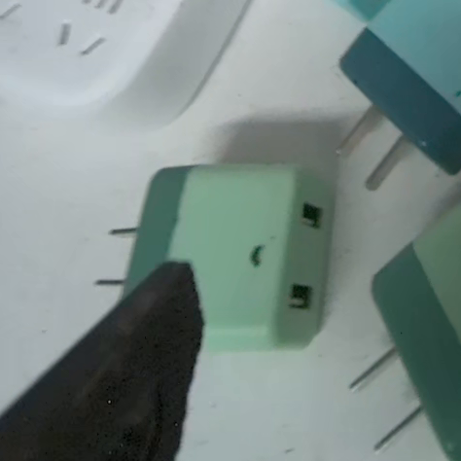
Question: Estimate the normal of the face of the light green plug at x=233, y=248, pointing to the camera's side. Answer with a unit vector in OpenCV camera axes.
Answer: x=-0.49, y=-0.14, z=-0.86

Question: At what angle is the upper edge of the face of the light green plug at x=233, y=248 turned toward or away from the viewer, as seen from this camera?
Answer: Away from the viewer by 8°.

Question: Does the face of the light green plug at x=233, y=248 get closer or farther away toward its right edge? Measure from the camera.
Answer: Closer.

